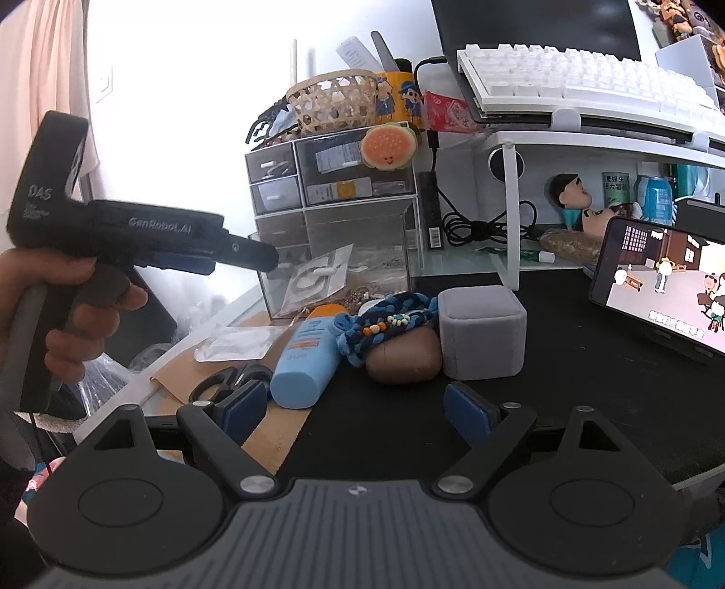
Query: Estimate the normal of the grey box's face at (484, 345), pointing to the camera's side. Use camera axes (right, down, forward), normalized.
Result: (-0.15, 0.34, -0.93)
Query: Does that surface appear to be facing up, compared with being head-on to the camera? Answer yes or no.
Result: No
